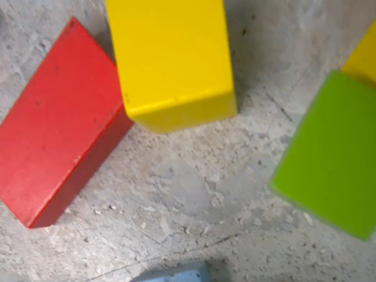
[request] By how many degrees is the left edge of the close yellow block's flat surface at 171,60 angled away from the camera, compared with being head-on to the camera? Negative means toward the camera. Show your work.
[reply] Normal (right, down, forward): x=-0.15, y=-0.05, z=-0.99
Result: 12
